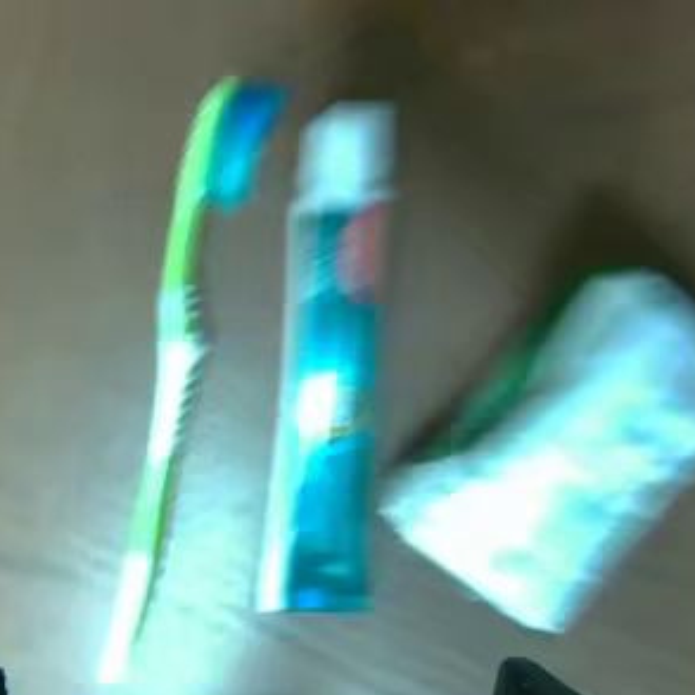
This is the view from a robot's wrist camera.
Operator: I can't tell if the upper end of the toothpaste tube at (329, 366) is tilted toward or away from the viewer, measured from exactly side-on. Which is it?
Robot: Toward the viewer.
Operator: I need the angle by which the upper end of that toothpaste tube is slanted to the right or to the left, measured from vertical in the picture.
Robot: To the right by 5°.
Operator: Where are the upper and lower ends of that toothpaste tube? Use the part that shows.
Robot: (350, 102) and (308, 616)
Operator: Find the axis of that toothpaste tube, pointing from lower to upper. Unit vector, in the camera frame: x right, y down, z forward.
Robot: [0.08, -0.96, -0.25]
